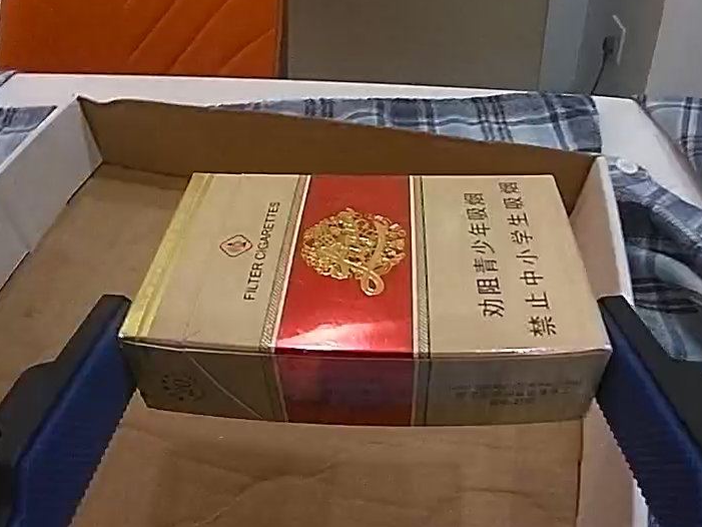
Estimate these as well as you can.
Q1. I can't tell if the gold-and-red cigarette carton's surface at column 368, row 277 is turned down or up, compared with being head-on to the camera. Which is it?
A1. Up.

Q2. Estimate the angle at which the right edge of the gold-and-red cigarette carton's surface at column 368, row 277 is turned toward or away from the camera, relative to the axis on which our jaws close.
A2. Toward by 1 degree.

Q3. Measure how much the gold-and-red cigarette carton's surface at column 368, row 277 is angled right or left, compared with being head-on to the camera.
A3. Left by 1 degree.

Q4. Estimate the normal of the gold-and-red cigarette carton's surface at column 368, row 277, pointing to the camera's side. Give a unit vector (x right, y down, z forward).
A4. x=-0.03, y=-0.73, z=-0.68

